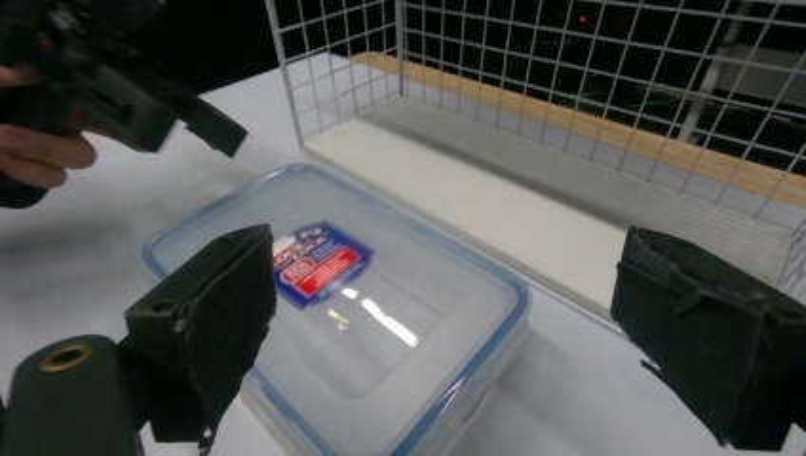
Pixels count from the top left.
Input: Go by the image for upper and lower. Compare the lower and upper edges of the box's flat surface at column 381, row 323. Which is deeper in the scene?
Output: the upper edge
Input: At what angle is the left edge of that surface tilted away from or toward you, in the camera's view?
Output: 4° away from me
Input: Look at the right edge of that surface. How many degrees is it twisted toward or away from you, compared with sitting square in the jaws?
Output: 2° toward me
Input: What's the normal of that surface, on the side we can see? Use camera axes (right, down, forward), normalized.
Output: (-0.02, -0.76, -0.65)
